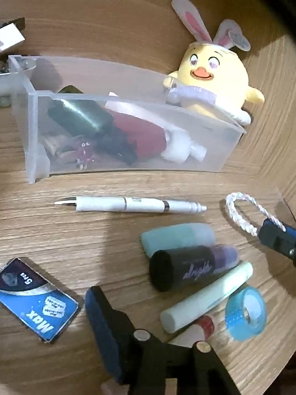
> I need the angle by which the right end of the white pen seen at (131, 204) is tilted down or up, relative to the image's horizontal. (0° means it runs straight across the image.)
2 deg down
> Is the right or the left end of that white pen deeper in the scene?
right
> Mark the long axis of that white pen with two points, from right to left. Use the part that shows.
(206, 209) and (54, 203)
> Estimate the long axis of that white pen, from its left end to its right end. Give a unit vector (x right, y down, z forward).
[0.86, 0.04, 0.50]
